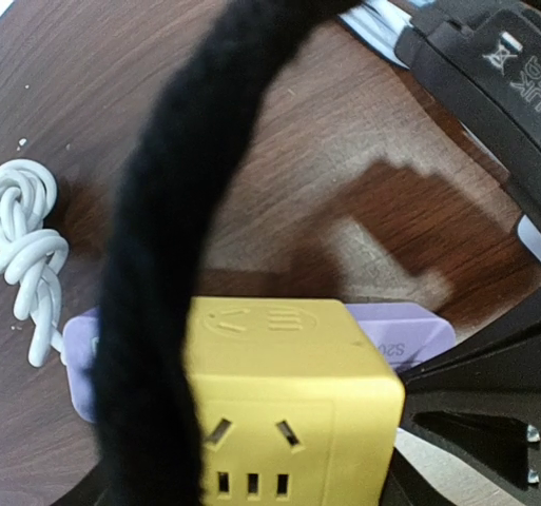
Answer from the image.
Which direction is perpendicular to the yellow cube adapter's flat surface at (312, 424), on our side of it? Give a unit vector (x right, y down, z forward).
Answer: [0.03, 0.04, -1.00]
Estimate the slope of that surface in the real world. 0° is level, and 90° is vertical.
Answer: 14 degrees
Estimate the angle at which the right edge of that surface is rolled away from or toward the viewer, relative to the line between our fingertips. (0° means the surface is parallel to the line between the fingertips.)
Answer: 1 degree toward
